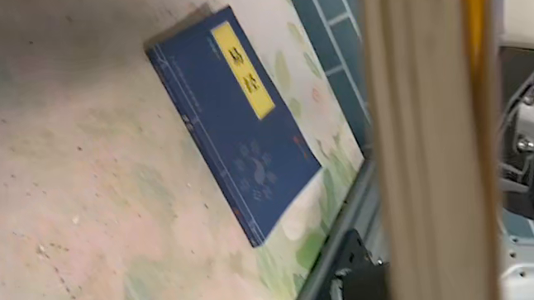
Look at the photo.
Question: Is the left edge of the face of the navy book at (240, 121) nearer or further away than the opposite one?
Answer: nearer

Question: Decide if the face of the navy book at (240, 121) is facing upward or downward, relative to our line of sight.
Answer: upward

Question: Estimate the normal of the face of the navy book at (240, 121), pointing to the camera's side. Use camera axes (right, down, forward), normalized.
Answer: [0.76, -0.29, -0.58]

